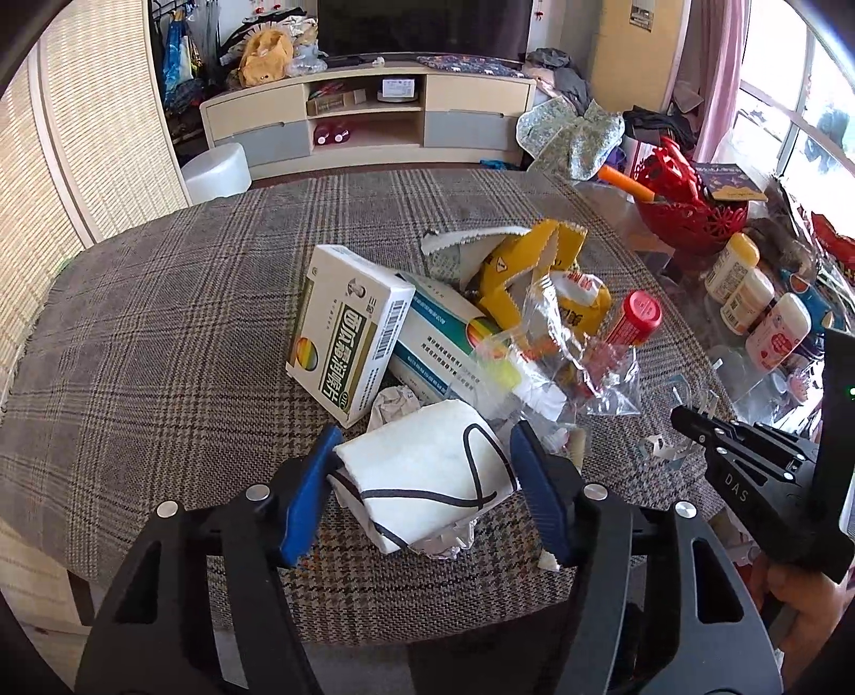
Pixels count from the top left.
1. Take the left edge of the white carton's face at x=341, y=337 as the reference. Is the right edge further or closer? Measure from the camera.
closer
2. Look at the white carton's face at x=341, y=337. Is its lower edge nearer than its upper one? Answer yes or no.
no
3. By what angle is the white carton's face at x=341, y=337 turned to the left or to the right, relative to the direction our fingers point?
30° left
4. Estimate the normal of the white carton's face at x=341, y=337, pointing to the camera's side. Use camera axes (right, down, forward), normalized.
(-0.49, 0.20, -0.85)
